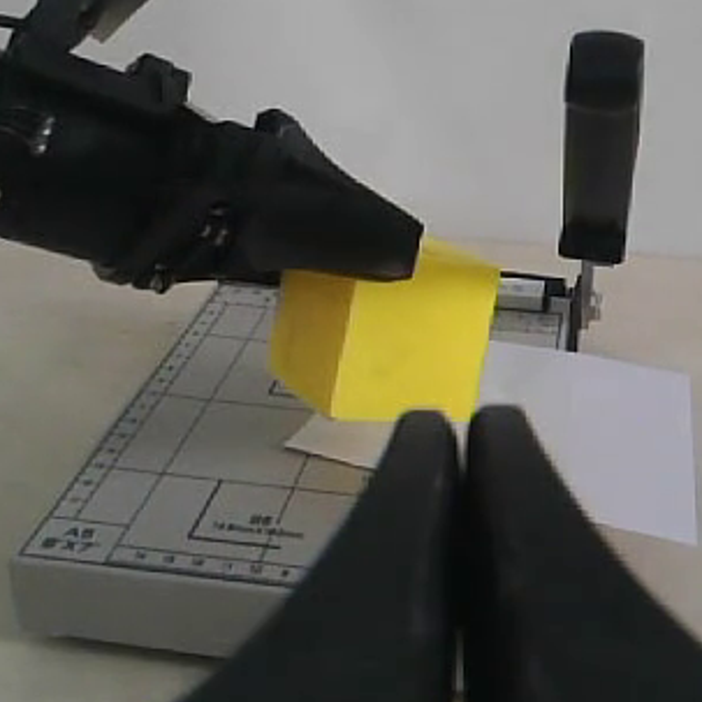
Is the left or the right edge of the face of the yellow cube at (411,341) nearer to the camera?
Left.

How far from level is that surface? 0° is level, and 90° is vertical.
76 deg.

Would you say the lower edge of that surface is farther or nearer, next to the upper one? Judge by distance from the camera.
Farther.

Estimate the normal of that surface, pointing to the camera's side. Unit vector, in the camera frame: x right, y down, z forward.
x=0.33, y=0.25, z=-0.91

